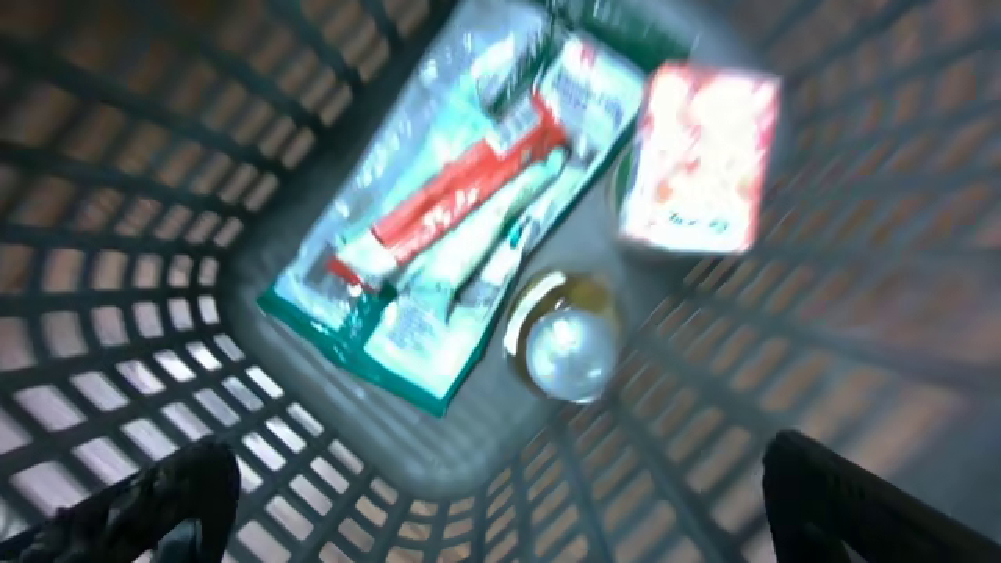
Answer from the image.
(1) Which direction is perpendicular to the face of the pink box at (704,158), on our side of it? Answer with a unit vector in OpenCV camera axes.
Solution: (-0.10, 0.14, -0.98)
